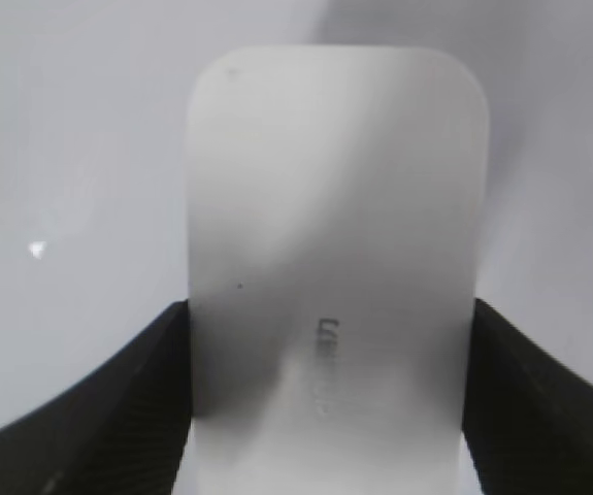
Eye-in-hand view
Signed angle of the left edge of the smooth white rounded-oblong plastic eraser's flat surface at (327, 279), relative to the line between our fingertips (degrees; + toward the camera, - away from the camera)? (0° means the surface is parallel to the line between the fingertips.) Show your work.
Normal (right, down, forward): [-0.10, 0.18, -0.98]
Line between the fingertips: [1.00, 0.00, -0.04]
Result: -4
